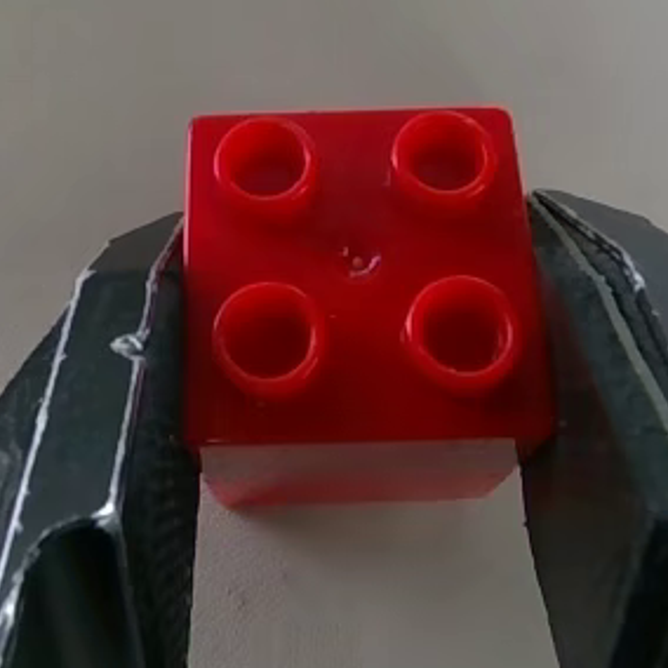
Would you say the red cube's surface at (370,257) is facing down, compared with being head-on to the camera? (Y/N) N
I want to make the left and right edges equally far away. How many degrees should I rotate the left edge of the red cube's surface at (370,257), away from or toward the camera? turn it 2° away from the camera
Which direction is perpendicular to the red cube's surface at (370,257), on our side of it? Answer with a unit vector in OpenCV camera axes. [0.00, -0.28, -0.96]
